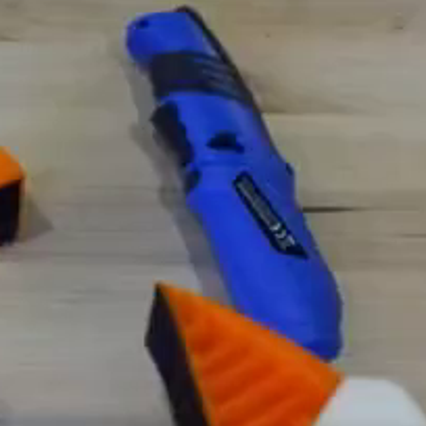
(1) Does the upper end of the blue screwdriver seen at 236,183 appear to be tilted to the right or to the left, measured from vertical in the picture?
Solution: Left
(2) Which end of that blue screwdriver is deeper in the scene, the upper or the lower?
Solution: Upper
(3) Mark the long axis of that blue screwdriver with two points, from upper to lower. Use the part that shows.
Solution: 157,7 and 317,364
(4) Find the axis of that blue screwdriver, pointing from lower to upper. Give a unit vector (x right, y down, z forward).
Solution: (-0.37, -0.89, 0.27)
